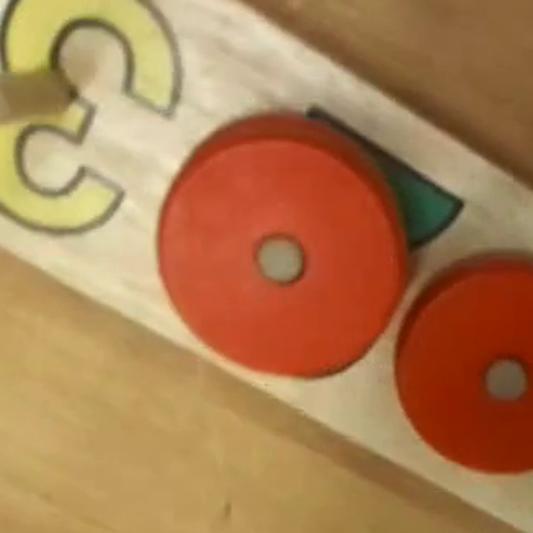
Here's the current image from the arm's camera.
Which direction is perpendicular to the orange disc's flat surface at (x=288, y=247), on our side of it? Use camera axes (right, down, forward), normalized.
x=-0.16, y=0.22, z=-0.96

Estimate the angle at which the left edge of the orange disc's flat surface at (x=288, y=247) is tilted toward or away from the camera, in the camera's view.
8° away from the camera

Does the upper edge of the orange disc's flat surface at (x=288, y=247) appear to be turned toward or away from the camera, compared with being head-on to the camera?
toward the camera

